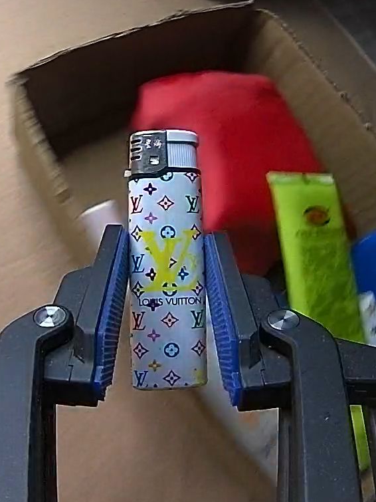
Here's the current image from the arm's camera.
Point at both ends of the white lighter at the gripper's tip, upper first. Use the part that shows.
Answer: (164, 130) and (171, 388)
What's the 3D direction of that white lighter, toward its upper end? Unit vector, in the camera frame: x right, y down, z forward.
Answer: [-0.04, -1.00, 0.06]
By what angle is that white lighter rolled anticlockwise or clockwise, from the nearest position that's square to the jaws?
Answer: anticlockwise by 2°
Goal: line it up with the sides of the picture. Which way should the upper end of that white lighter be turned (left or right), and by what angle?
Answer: turn it right by 2°
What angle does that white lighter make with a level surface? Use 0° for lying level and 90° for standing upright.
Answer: 11°
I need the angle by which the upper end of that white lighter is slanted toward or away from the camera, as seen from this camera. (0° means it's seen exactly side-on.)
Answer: away from the camera by 3°
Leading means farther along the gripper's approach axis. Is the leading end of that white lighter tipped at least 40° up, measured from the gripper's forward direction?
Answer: yes
